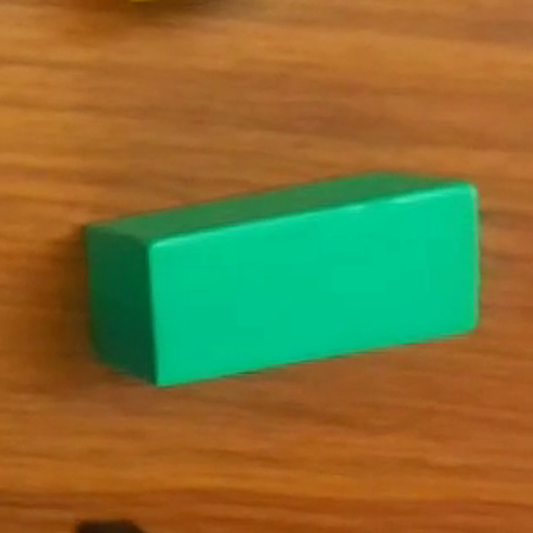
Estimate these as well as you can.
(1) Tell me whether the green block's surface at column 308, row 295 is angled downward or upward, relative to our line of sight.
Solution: downward
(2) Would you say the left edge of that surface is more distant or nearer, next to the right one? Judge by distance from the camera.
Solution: nearer
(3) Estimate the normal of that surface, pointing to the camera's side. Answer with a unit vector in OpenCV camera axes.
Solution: [0.46, 0.13, -0.88]
